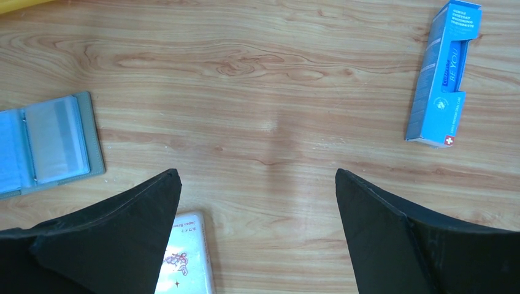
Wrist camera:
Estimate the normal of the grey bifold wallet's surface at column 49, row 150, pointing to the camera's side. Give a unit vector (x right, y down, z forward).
x=0.00, y=-0.08, z=-1.00
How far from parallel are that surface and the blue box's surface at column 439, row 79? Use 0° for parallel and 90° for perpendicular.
2°
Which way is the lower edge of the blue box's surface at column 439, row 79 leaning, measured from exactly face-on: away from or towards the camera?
towards the camera
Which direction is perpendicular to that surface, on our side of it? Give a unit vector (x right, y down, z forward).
x=-0.03, y=-0.11, z=-0.99
